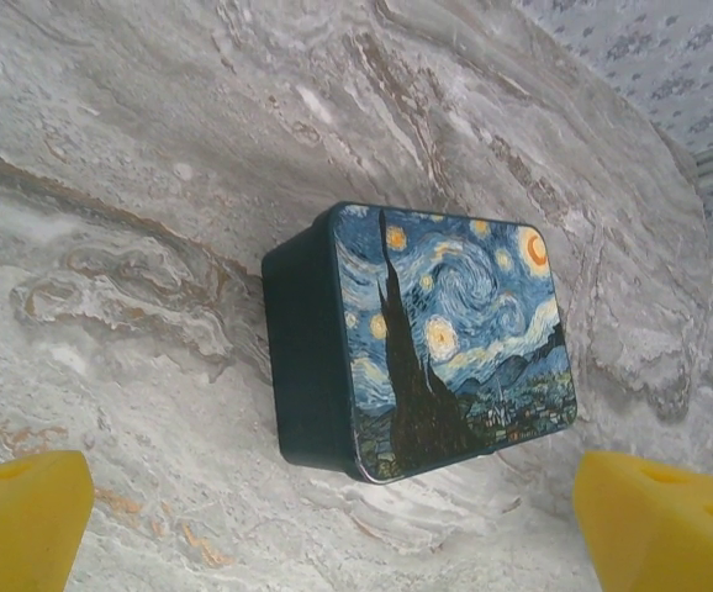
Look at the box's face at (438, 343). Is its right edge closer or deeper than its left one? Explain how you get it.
Normal (right, down, forward): (0.59, -0.20, -0.78)
Result: deeper
